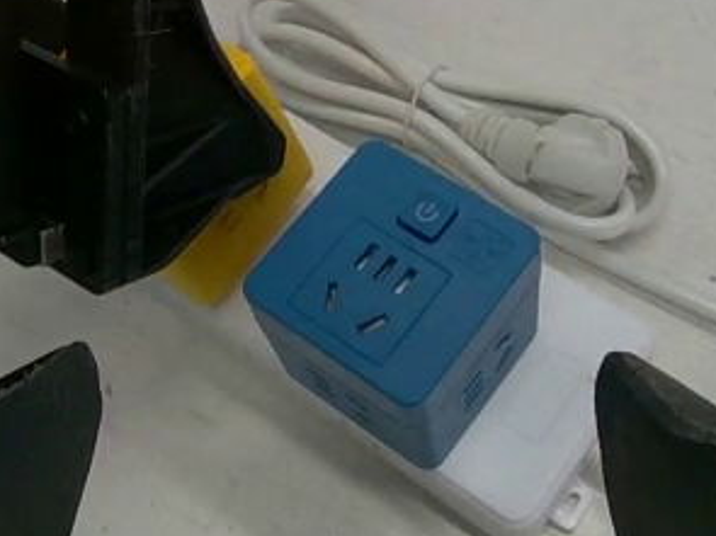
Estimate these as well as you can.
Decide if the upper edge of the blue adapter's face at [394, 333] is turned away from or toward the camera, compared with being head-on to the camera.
Away from the camera
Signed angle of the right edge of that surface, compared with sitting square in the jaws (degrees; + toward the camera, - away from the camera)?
8
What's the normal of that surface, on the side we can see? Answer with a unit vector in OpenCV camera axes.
(-0.16, -0.42, -0.89)
